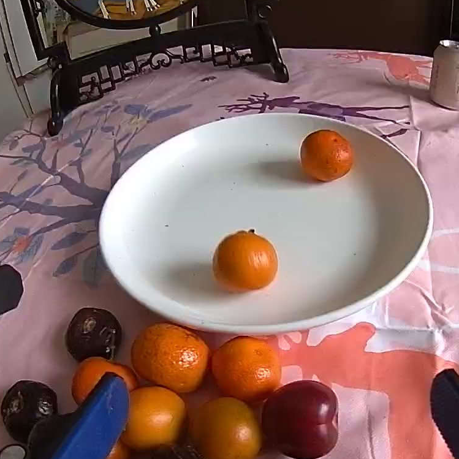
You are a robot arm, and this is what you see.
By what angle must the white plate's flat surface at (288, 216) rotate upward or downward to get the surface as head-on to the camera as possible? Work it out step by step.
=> Normal (right, down, forward): x=-0.15, y=-0.73, z=-0.67
Result: turn it 49 degrees down
